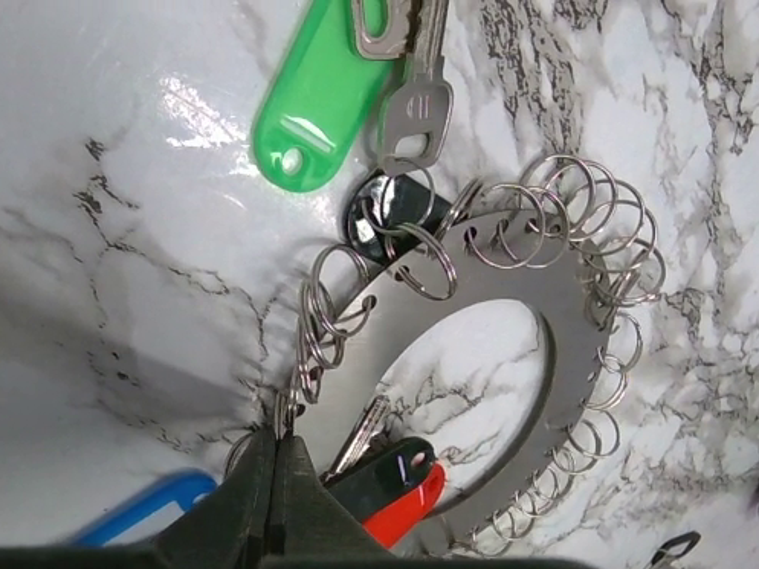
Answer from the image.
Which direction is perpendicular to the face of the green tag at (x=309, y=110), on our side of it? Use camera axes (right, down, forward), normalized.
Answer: x=0.54, y=0.37, z=-0.76
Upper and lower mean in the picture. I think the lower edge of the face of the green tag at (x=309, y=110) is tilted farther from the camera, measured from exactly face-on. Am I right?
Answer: yes
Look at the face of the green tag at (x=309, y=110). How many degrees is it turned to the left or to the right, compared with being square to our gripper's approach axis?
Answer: right by 28°
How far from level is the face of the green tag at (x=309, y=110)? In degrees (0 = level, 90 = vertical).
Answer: 2°
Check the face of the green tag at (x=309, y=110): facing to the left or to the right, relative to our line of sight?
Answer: right
